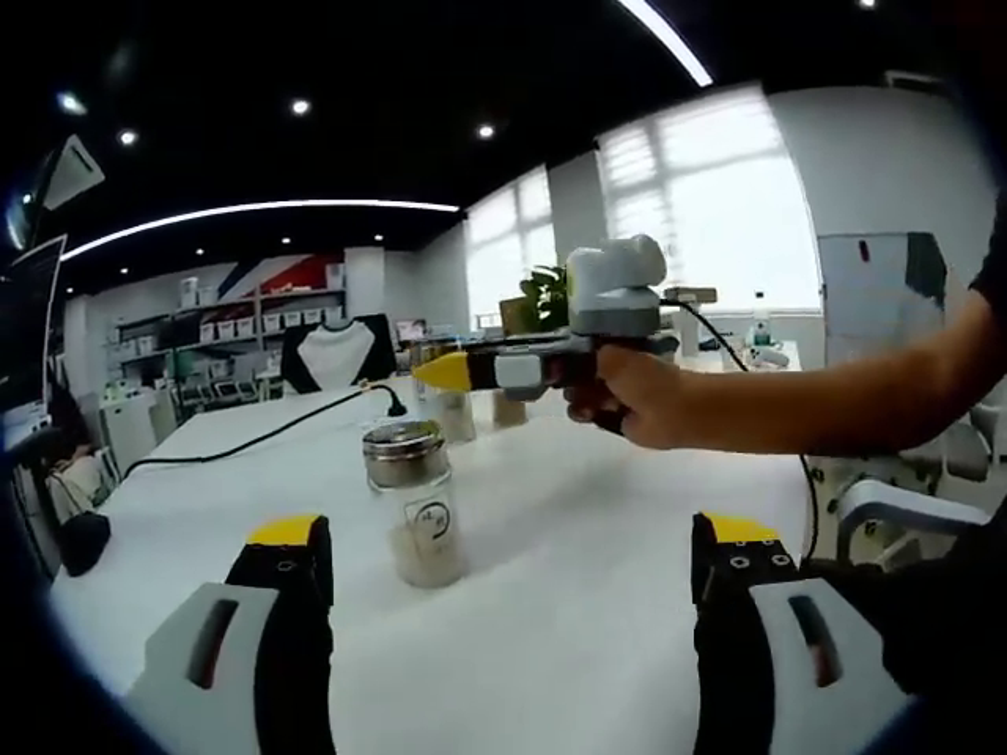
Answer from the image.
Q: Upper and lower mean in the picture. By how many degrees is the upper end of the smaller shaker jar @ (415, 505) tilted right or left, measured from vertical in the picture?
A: 15° left
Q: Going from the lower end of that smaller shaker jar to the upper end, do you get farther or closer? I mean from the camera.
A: closer
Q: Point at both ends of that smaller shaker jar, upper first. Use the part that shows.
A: (395, 422) and (440, 586)
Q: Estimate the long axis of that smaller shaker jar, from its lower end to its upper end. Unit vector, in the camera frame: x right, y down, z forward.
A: x=-0.15, y=-0.99, z=-0.08
